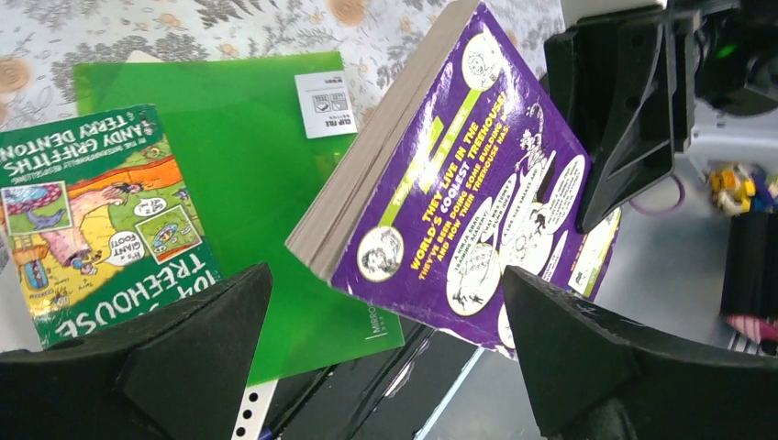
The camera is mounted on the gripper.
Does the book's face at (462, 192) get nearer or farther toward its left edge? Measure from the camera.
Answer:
Nearer
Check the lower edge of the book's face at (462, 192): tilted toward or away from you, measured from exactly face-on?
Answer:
Away from me
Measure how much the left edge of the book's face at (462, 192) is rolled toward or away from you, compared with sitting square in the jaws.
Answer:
Toward me by 34 deg
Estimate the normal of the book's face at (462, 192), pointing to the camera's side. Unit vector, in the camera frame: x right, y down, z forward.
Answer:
x=0.56, y=0.20, z=-0.80
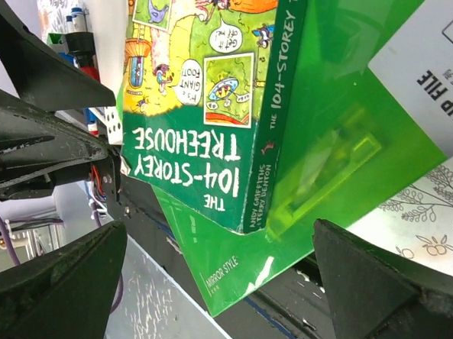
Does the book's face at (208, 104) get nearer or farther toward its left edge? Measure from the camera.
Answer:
Farther
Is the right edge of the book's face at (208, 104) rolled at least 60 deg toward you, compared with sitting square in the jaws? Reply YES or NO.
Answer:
NO
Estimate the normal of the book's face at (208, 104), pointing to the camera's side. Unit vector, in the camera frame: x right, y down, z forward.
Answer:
x=-0.70, y=0.13, z=-0.71
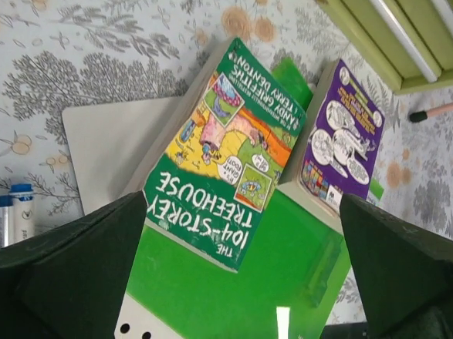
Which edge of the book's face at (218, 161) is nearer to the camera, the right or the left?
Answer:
The left edge
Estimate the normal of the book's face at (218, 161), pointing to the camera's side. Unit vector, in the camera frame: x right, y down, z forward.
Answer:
x=0.58, y=-0.03, z=-0.81
